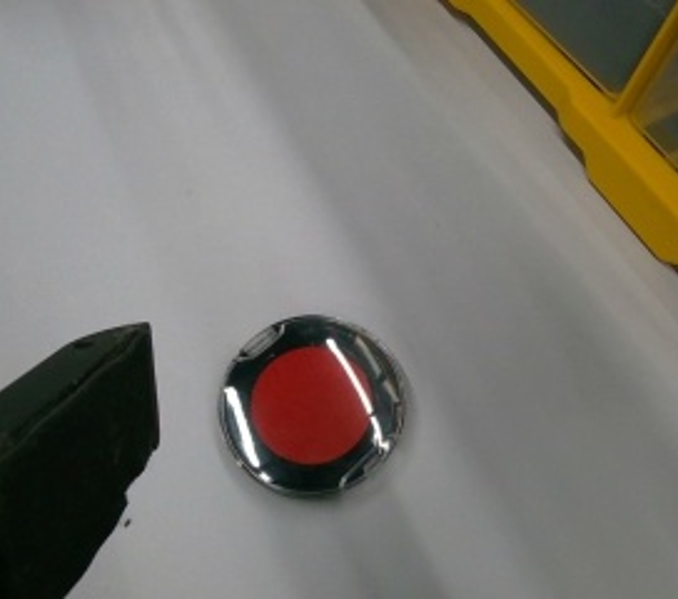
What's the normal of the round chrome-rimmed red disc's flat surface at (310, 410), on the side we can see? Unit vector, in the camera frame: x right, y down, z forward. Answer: [0.00, -0.44, -0.90]
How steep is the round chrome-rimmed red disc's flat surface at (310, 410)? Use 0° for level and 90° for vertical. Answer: 2°
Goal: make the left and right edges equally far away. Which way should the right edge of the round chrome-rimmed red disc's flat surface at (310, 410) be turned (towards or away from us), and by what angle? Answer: turn it away from us by 3°
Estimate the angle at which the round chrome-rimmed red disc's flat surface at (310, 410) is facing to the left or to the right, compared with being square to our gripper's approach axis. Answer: right by 3°
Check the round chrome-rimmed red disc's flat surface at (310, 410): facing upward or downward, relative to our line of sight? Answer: up
